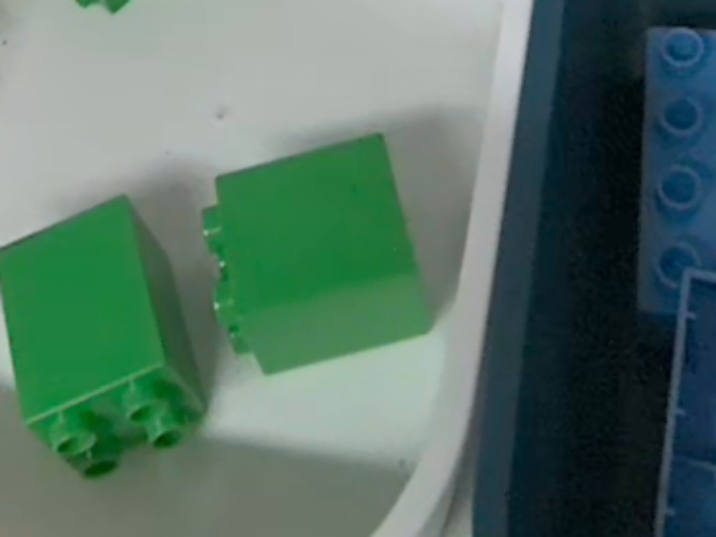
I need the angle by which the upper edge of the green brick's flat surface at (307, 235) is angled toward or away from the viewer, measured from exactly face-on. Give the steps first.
Normal (right, down, forward): [-0.15, -0.39, -0.91]
Result: away from the viewer by 25°
